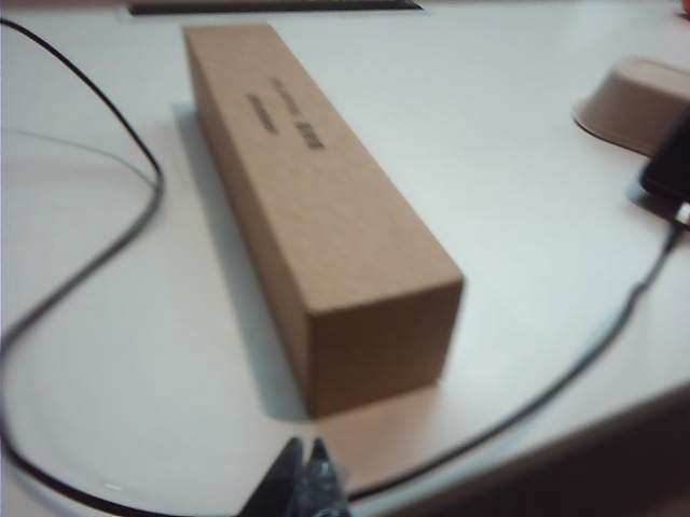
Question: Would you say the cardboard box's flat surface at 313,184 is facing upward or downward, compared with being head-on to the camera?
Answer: Upward.

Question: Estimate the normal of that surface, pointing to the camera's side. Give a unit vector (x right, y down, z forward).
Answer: (0.07, -0.73, -0.68)

